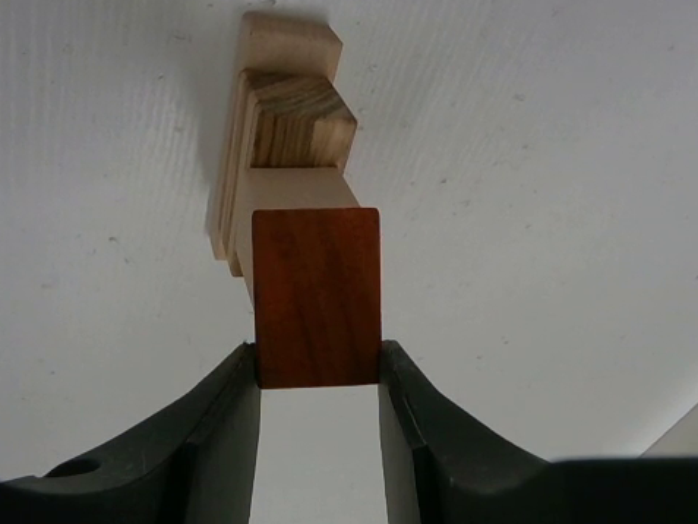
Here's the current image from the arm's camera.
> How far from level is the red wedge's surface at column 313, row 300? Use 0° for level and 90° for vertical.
39°
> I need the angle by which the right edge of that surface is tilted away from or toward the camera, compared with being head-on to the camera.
2° away from the camera
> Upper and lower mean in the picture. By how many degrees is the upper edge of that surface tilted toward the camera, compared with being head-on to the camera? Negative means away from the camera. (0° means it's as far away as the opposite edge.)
10
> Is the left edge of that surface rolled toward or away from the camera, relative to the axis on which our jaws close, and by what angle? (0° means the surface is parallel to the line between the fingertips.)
4° toward the camera
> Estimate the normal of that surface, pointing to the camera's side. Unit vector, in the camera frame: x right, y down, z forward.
(0.09, 0.10, -0.99)
